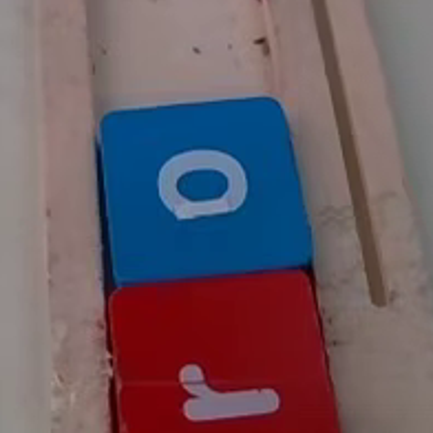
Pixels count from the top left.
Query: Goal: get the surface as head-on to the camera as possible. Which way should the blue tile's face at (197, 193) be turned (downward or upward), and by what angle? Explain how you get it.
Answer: Normal (right, down, forward): [0.04, -0.42, -0.91]
Result: turn it down by 26 degrees
